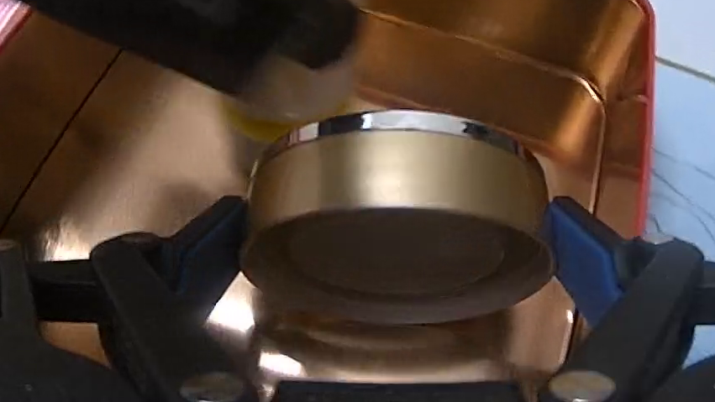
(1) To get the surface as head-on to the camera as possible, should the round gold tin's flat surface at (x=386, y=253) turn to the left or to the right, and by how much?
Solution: Turn it 1° right
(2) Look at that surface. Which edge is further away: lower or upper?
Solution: Lower
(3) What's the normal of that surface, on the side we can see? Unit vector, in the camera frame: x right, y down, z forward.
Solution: [-0.04, 0.83, -0.56]
